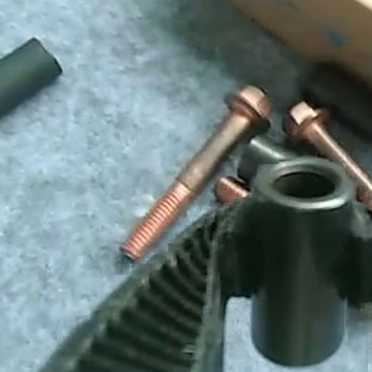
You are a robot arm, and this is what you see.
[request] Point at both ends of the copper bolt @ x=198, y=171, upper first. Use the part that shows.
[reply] x=262, y=91 and x=128, y=258
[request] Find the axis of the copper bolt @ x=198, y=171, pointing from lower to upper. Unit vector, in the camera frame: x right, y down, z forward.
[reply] [0.60, -0.78, 0.18]
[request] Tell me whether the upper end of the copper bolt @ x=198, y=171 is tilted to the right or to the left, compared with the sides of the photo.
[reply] to the right
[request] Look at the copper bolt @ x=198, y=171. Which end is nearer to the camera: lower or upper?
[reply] the lower end
